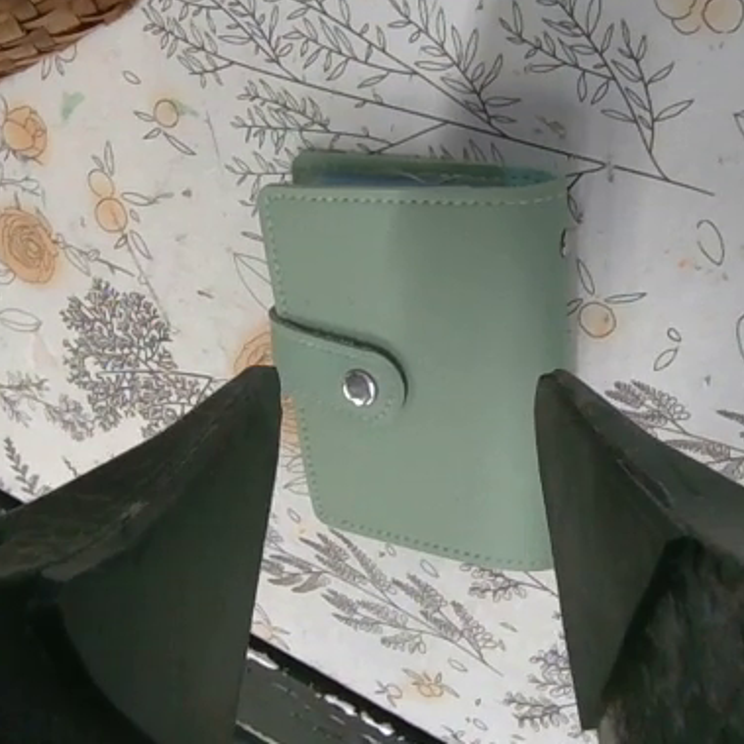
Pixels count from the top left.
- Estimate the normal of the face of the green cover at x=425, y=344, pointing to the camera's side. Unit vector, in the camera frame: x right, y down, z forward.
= x=-0.36, y=0.45, z=-0.82
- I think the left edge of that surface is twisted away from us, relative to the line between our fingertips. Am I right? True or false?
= true
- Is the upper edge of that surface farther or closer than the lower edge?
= closer
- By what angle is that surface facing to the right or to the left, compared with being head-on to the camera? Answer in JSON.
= {"direction": "left", "degrees": 20}
